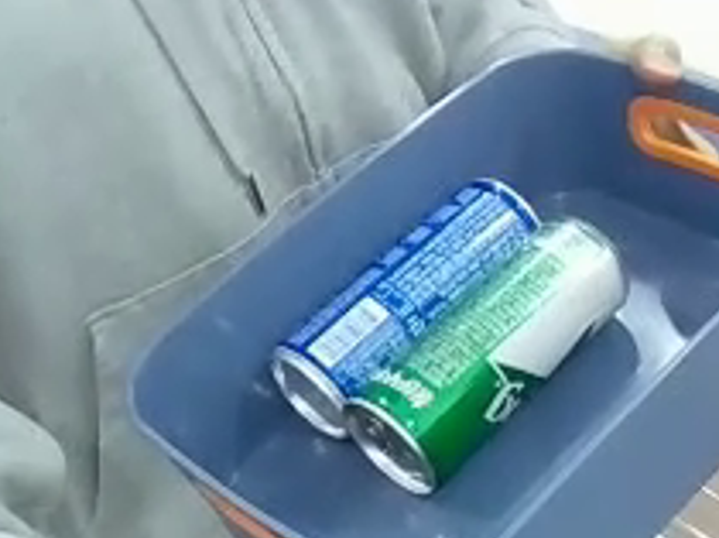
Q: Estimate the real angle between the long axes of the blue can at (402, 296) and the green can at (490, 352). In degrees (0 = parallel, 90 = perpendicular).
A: 2 deg
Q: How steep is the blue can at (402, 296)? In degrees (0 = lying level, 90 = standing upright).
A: 0 deg
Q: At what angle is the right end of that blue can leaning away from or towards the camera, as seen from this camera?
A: Away from the camera by 25 deg
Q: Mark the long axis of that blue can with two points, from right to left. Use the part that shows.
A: (520, 195) and (287, 400)
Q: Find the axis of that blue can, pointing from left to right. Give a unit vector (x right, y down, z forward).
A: x=0.68, y=-0.60, z=0.41
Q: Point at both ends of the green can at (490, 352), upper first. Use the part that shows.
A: (605, 239) and (378, 468)
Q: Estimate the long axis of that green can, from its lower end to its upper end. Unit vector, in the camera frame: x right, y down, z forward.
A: x=0.66, y=-0.63, z=0.40
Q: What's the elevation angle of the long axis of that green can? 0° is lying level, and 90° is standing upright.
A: 2 deg
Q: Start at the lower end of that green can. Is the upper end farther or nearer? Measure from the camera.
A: Farther
